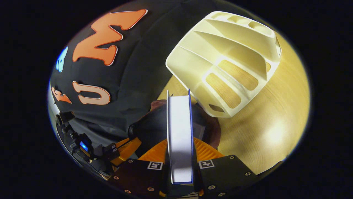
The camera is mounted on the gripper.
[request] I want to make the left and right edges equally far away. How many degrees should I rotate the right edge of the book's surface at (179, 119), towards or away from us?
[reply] Turn it away from us by 1 deg.
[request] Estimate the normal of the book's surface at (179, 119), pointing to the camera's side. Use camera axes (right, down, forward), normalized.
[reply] (-0.04, -0.36, -0.93)
